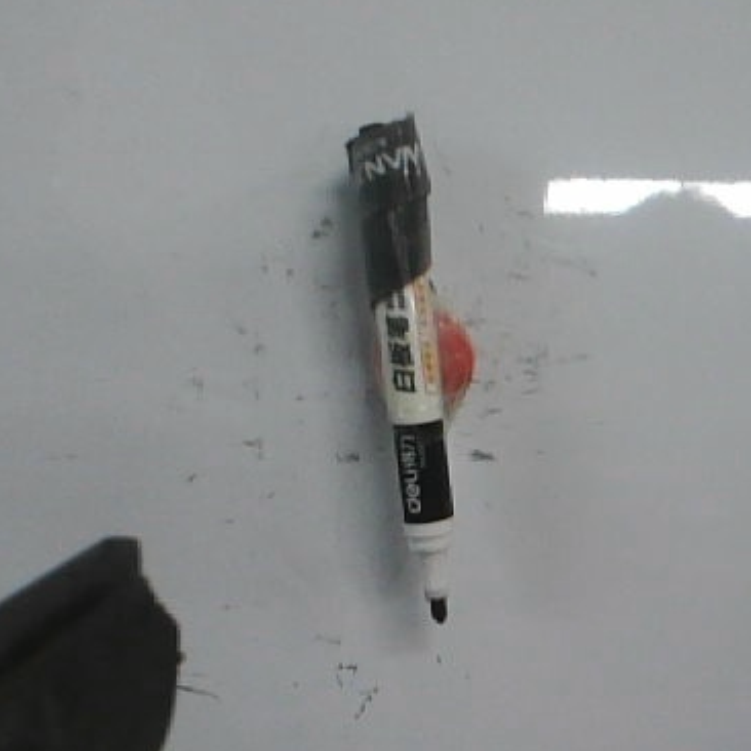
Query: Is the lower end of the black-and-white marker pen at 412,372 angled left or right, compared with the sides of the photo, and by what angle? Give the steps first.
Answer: Ends: lower 439,623; upper 383,117
Result: right by 6 degrees
